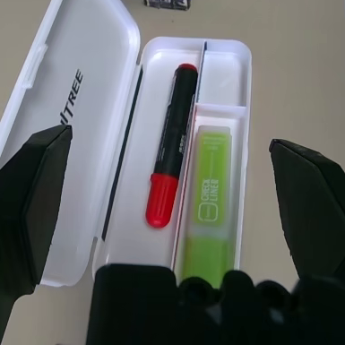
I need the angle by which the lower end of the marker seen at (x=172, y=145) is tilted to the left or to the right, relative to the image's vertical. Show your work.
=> Ends: lower (x=156, y=228); upper (x=187, y=63)
Result: left by 11°
